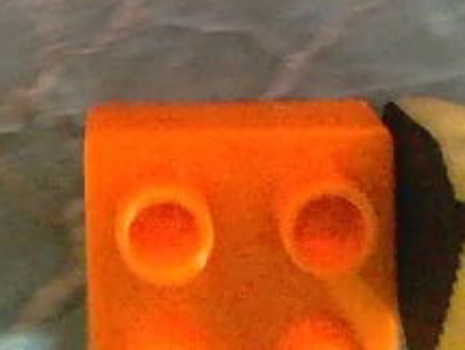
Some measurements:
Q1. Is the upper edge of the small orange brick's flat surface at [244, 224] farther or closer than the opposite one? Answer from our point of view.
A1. Closer.

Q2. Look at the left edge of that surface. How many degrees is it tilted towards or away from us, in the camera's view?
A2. 4 degrees towards us.

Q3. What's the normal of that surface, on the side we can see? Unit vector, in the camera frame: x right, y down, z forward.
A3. x=0.06, y=0.29, z=-0.95

